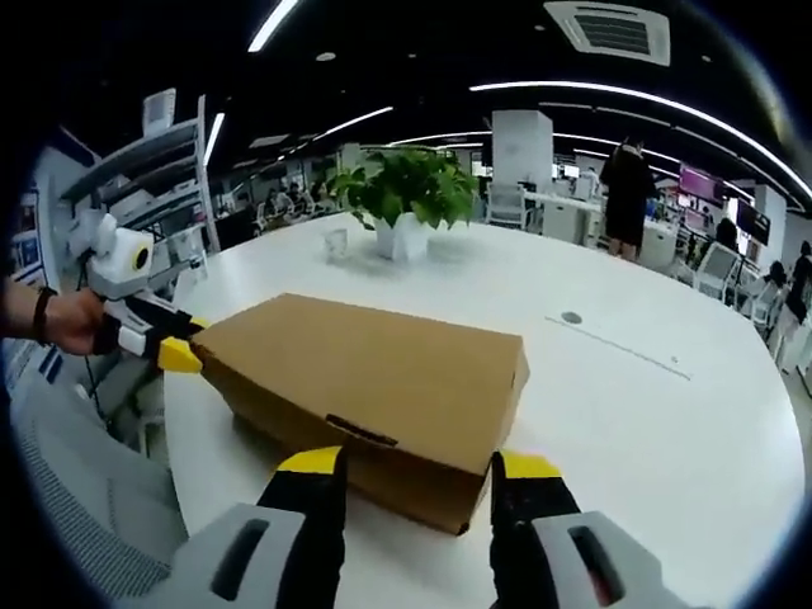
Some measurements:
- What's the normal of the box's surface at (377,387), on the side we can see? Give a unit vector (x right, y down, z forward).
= x=-0.04, y=-0.93, z=-0.37
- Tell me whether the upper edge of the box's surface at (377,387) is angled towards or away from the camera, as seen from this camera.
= Away
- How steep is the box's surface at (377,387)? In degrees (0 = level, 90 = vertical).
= 6°
